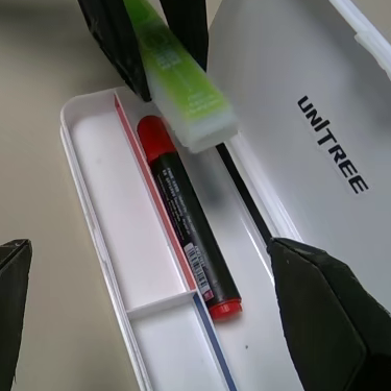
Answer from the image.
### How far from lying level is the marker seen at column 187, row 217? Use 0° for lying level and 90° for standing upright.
1 degree.

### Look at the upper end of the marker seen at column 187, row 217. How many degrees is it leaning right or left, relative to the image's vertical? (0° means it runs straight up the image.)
22 degrees left.

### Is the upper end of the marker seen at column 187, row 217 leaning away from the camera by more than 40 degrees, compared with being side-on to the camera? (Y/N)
N

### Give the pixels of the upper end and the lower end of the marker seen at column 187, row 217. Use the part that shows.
column 145, row 117 and column 229, row 318

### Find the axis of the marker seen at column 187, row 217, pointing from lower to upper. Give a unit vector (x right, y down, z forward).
(-0.36, -0.82, 0.45)

